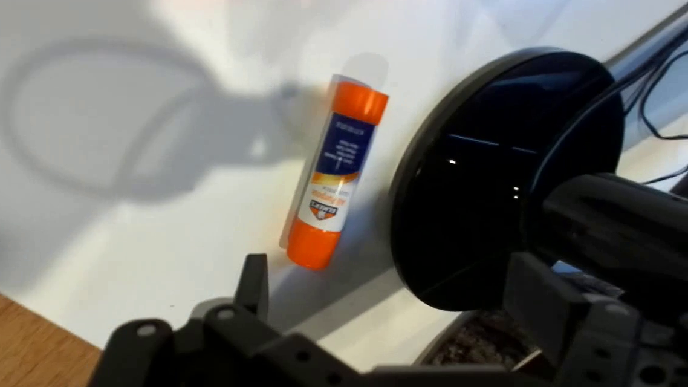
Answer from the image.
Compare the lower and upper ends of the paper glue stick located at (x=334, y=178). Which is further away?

The lower end.

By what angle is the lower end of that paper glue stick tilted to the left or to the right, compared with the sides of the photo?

17 degrees to the left.

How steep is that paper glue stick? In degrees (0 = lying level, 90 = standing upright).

0 degrees.

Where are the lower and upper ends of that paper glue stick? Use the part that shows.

(x=306, y=267) and (x=363, y=86)

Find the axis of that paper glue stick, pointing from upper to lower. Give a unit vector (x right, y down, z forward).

x=-0.30, y=0.93, z=0.23

